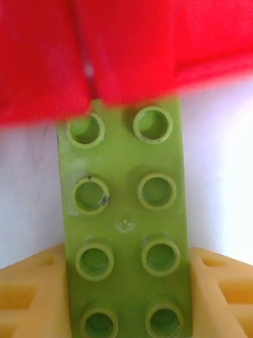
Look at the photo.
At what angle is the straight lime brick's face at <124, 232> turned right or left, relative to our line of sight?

0 deg

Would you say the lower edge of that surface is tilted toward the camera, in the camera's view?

no

